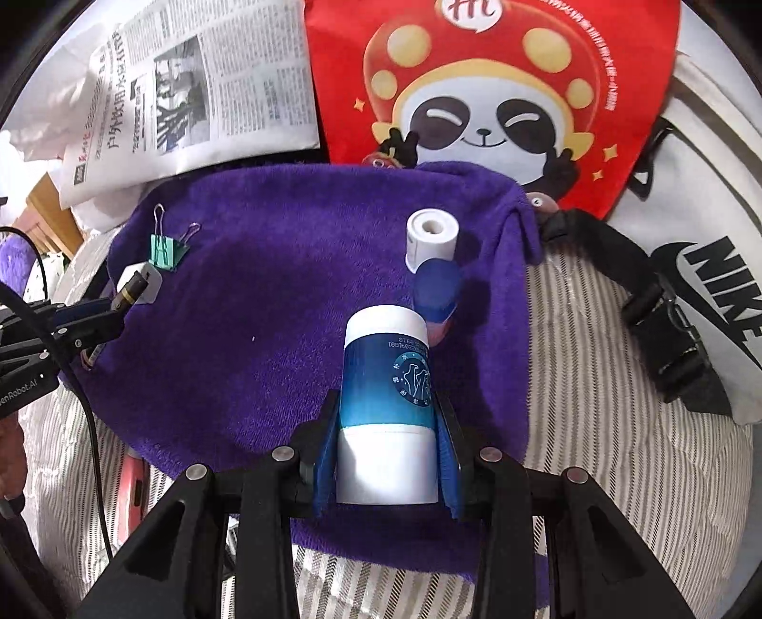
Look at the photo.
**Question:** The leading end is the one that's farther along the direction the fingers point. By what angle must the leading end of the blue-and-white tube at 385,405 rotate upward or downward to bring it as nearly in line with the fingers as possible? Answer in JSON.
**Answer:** {"turn": "down", "degrees": 44}

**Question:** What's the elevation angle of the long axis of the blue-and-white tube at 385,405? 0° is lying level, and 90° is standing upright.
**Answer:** 3°.

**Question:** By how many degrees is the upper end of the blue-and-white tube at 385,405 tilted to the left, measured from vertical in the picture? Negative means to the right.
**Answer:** -1

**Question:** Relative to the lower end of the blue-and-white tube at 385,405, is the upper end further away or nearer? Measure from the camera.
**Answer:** Further away.

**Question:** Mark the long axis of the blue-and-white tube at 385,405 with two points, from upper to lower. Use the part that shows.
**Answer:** 386,305 and 385,505

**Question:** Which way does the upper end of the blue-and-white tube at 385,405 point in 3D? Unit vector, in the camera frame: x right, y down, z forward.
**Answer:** [0.02, -0.83, 0.55]

